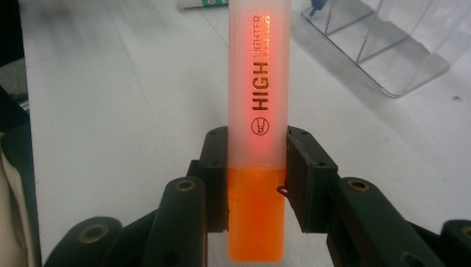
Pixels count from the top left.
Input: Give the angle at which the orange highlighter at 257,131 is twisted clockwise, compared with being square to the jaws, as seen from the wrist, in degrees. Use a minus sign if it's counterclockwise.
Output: 1
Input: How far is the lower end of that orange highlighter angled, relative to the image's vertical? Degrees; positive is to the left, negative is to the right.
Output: 2
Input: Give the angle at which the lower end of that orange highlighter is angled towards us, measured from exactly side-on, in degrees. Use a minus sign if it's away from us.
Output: -3
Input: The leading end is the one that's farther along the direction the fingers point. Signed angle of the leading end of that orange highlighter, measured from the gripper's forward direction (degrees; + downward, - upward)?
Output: -75
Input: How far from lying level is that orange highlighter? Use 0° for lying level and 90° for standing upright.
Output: 30 degrees
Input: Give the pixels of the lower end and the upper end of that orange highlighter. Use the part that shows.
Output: 252,262 and 261,0
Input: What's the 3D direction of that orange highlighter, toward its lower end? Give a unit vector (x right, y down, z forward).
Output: (-0.03, 1.00, 0.06)
